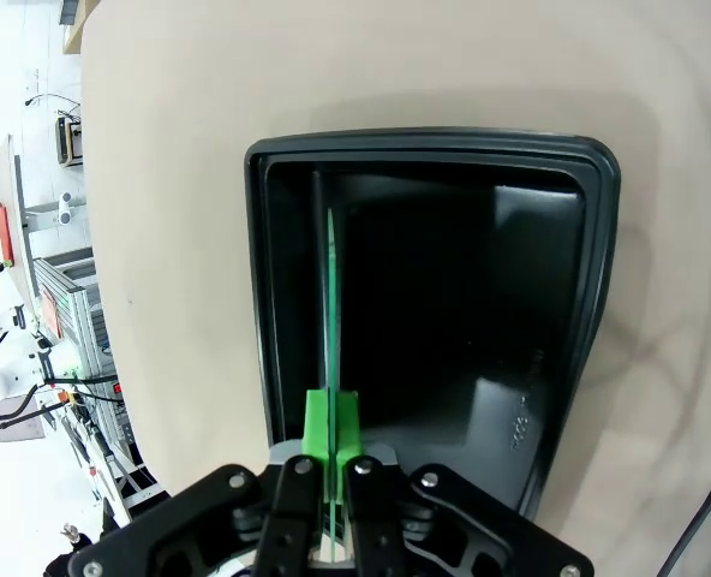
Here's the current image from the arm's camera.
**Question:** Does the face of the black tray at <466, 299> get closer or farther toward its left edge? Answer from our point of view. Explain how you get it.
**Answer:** Normal (right, down, forward): x=-0.64, y=0.22, z=-0.74
Result: farther

